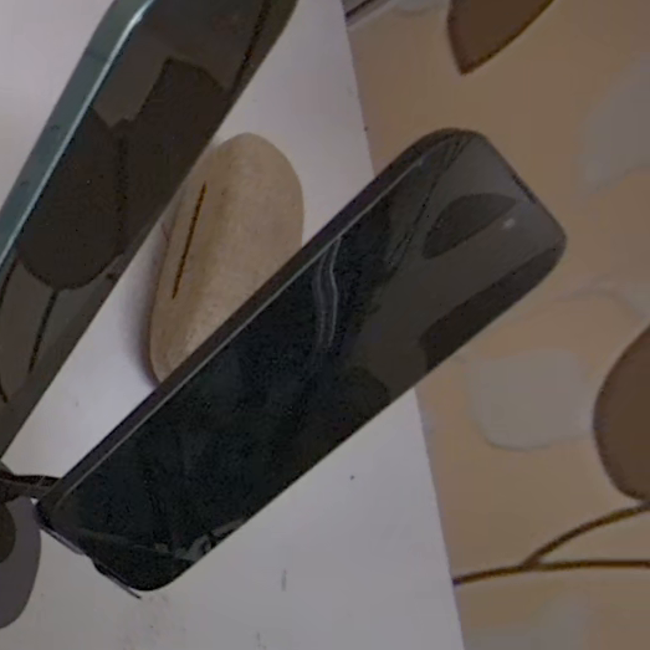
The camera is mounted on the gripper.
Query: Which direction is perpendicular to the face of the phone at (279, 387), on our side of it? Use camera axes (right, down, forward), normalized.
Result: x=0.57, y=0.37, z=-0.73
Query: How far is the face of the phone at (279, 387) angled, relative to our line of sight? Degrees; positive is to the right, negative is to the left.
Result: 37
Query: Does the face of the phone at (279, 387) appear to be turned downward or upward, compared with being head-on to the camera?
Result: Down
